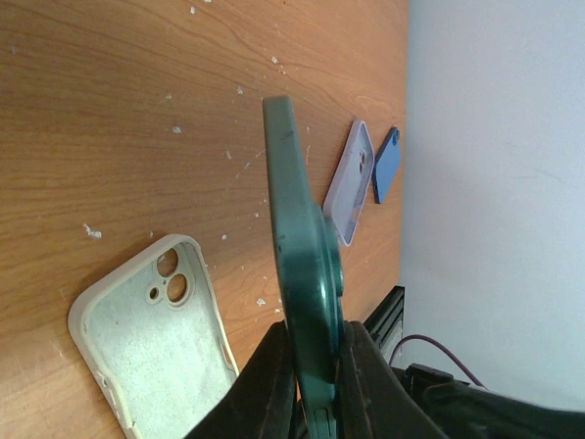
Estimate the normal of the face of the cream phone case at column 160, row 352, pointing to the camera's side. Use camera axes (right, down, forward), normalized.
(0.89, 0.07, -0.46)
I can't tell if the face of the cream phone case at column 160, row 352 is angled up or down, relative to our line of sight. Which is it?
down
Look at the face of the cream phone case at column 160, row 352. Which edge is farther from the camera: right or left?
the right edge
